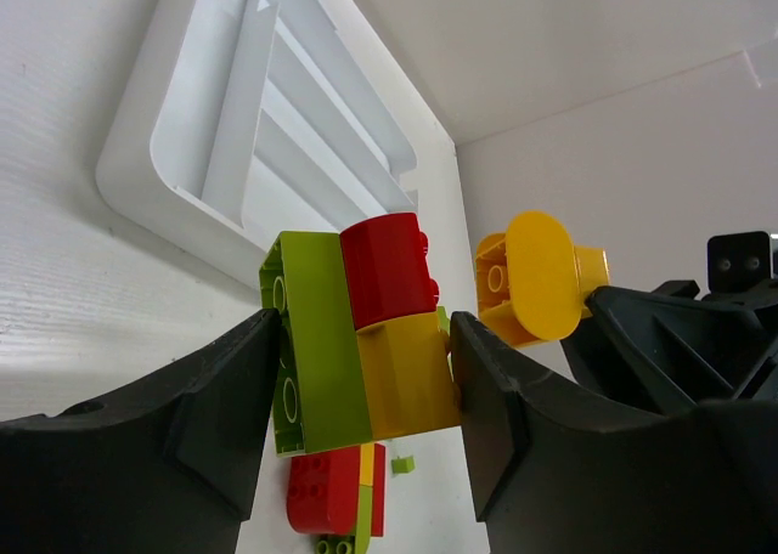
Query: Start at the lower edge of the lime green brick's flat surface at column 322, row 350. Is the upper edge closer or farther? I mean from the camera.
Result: Farther
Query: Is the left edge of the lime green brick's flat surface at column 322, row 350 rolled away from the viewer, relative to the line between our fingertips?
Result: No
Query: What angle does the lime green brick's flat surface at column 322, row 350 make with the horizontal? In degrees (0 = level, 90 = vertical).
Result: 48°
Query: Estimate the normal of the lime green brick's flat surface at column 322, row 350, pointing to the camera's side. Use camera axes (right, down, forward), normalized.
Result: (0.26, -0.34, -0.91)
